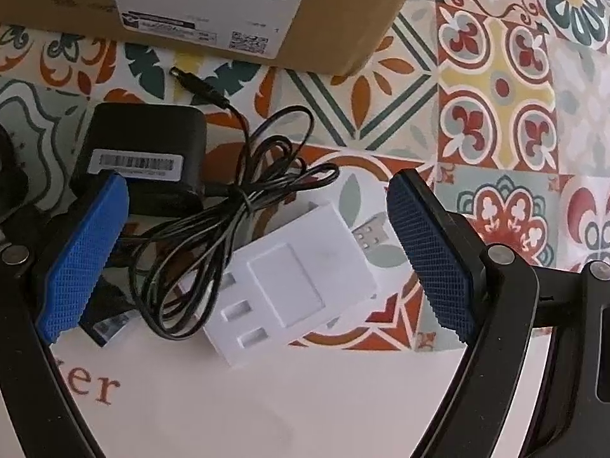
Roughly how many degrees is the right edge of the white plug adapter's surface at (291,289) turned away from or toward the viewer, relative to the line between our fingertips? Away from the viewer by 2°
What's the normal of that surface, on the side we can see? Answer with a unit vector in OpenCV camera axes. (0.16, 0.01, -0.99)
